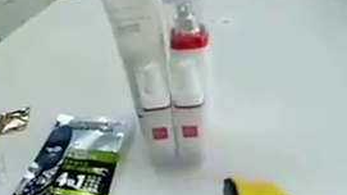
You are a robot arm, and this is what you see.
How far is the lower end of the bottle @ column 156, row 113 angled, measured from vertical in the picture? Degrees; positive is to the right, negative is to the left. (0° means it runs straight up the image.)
10
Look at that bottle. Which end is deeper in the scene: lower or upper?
Lower
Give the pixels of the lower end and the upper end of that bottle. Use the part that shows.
column 163, row 163 and column 146, row 64
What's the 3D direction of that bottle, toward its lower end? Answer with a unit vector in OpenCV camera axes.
[0.14, 0.86, 0.49]
